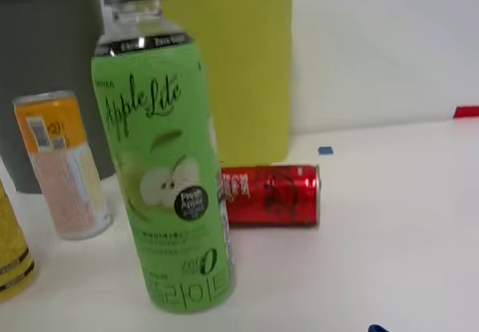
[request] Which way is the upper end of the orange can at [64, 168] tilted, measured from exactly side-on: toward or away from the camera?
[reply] toward the camera
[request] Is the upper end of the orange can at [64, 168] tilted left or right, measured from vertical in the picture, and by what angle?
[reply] 18 deg left
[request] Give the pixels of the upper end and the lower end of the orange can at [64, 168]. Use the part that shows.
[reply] [40, 94] and [87, 237]
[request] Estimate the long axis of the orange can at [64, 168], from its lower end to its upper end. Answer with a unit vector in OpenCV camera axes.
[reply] [-0.11, -0.94, -0.33]
